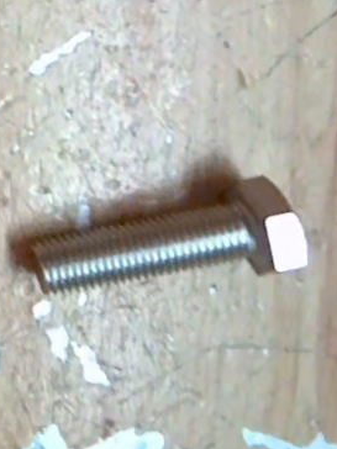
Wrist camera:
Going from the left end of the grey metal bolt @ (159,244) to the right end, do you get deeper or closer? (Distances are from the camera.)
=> deeper
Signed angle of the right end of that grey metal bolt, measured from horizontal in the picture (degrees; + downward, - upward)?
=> -10
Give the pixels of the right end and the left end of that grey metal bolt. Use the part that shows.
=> (300,219) and (32,267)
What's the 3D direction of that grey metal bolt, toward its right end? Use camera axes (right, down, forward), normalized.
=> x=0.92, y=-0.24, z=0.30
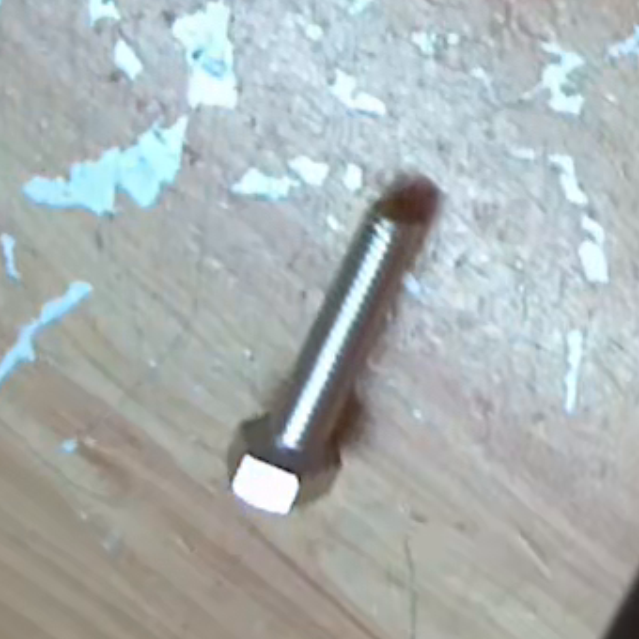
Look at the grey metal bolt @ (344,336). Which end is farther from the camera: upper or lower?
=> lower
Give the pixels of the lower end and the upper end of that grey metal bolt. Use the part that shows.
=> (259,510) and (421,179)
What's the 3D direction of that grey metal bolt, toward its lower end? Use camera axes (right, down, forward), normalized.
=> x=-0.37, y=0.82, z=0.44
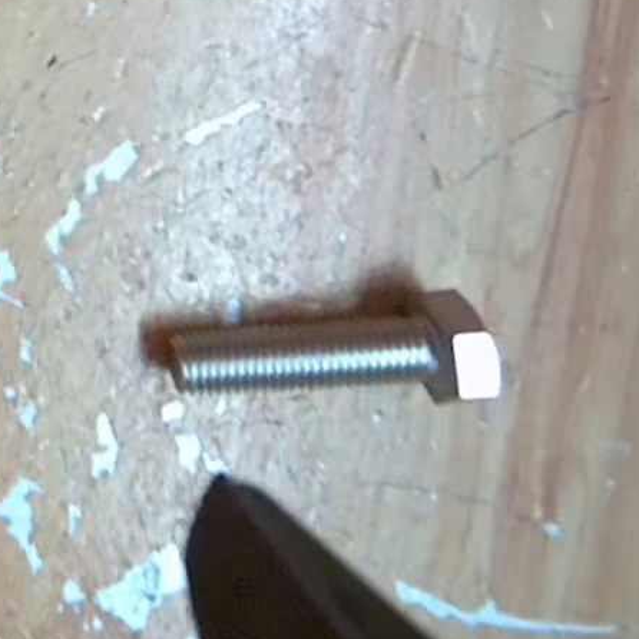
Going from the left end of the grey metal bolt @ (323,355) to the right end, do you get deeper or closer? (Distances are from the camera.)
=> deeper
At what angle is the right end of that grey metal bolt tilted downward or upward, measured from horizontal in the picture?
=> up by 3 degrees
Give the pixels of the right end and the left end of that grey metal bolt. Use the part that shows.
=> (498,346) and (170,362)
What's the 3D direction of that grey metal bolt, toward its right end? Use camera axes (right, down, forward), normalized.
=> x=0.93, y=-0.14, z=0.33
